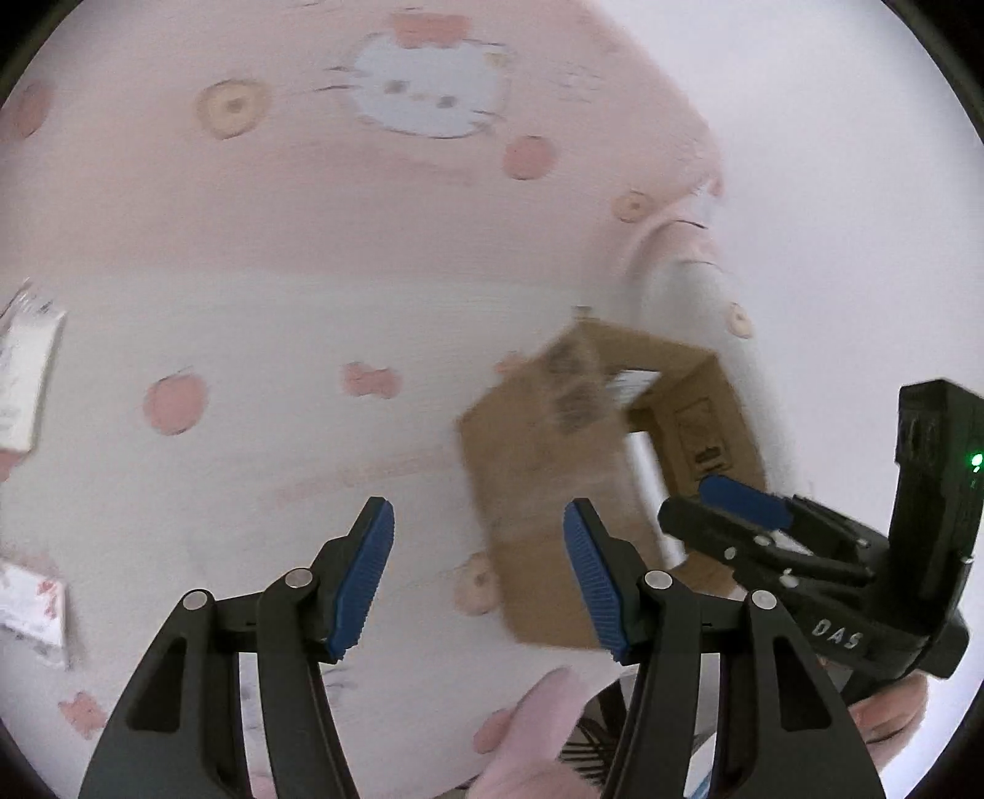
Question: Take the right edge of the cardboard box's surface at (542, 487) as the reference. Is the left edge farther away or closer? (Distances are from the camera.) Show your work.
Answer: Normal (right, down, forward): [-0.81, 0.03, -0.59]
Result: farther away

